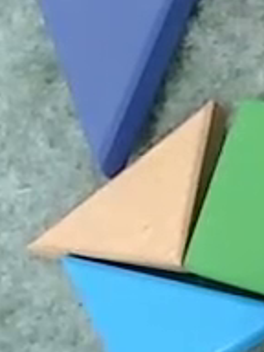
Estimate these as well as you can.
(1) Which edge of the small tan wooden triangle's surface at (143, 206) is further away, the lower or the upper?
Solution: upper
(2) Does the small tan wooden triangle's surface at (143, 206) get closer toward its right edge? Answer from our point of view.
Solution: yes
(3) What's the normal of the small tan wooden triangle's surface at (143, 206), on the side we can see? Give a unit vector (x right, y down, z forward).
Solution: [-0.54, -0.35, -0.77]
